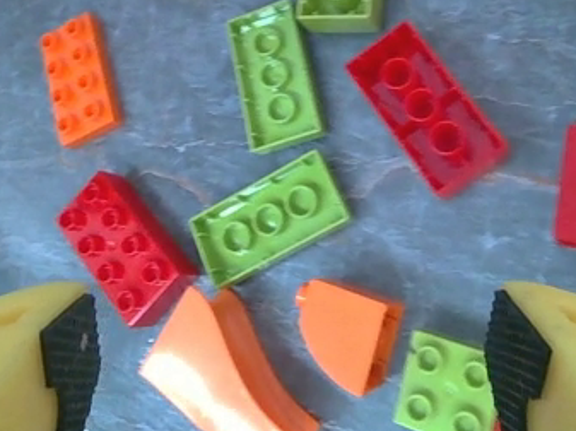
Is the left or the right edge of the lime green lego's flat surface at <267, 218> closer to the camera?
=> The right edge
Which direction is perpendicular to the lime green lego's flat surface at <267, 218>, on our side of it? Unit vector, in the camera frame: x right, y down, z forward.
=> (-0.38, -0.11, -0.92)
